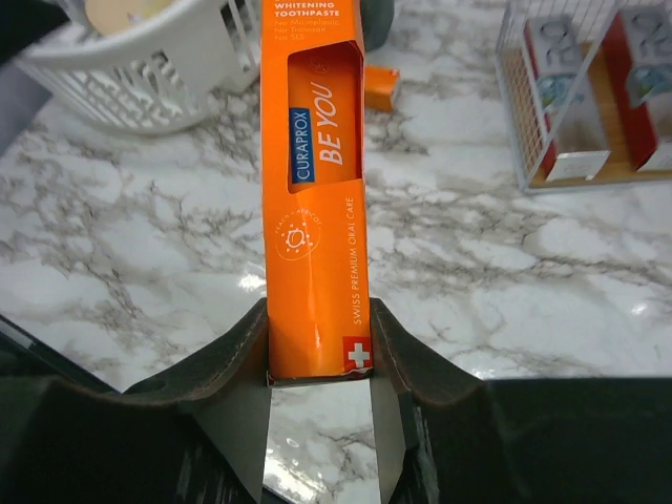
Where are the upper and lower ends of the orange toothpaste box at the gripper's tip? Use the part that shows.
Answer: column 304, row 0 and column 325, row 381
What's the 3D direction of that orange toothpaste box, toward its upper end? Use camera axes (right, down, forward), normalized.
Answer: (-0.07, -0.95, 0.31)
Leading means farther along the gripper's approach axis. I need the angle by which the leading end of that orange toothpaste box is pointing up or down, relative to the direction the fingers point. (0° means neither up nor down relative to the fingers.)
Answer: 23° up.
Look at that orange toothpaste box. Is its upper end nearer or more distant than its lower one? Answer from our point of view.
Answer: More distant.
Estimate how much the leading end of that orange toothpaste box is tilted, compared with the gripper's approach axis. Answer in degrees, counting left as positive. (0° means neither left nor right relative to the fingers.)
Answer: 4
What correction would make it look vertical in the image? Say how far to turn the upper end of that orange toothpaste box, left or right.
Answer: Turn it 3° right.
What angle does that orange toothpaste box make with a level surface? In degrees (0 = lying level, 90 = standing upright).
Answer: 5°.
